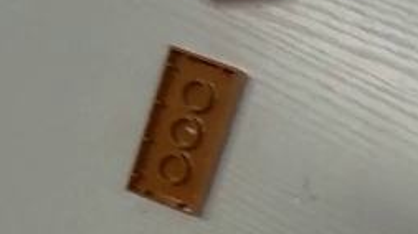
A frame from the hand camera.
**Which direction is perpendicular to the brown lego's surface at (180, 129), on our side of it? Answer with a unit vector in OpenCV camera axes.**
x=-0.34, y=-0.03, z=-0.94

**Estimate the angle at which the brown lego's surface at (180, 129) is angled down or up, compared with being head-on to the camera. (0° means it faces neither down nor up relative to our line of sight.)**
1 degree up

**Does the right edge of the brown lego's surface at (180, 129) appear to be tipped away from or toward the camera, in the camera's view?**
toward the camera

